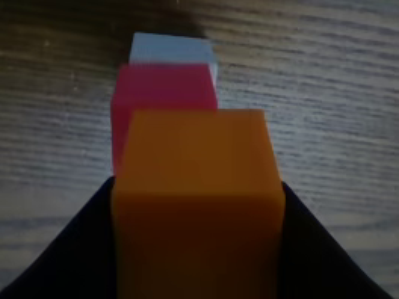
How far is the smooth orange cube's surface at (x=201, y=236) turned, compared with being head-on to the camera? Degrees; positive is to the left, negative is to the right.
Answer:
-3
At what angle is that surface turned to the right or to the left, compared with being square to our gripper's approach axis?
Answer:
right by 6 deg
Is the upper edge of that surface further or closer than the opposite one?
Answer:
closer
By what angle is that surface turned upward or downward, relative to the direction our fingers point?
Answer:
up by 14 deg
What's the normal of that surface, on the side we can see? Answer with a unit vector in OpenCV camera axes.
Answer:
(0.05, 0.45, -0.89)
